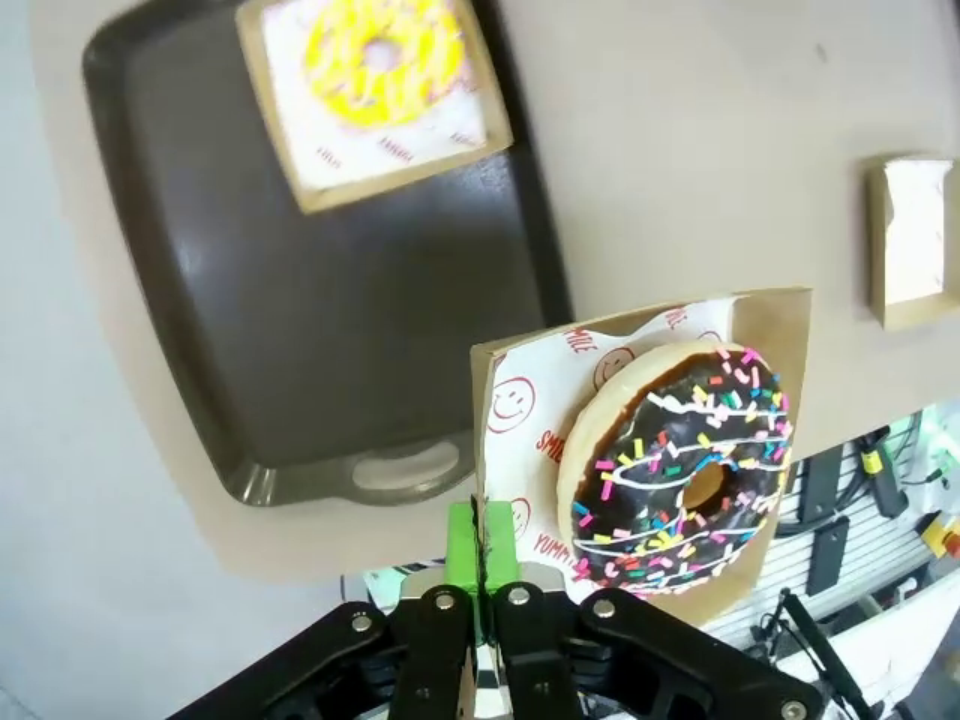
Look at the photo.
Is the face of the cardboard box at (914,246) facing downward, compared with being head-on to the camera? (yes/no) Yes.
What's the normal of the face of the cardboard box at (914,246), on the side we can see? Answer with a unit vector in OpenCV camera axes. (0.06, 0.36, -0.93)
